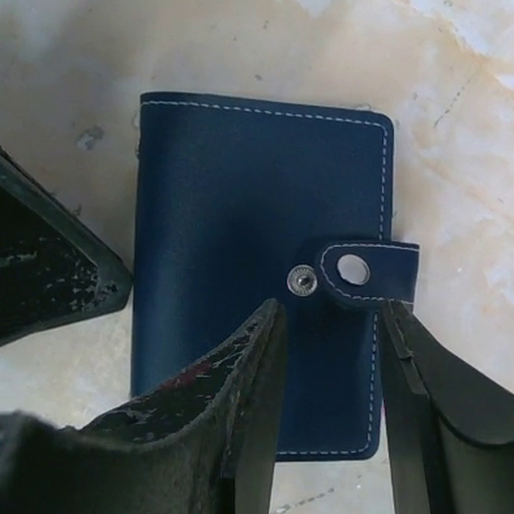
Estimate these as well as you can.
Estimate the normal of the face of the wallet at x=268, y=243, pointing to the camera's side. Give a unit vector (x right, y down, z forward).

[-0.01, 0.01, -1.00]

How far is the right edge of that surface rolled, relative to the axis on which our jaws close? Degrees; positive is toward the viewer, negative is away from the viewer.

-8

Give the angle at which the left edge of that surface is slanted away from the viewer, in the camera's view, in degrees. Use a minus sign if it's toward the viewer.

0

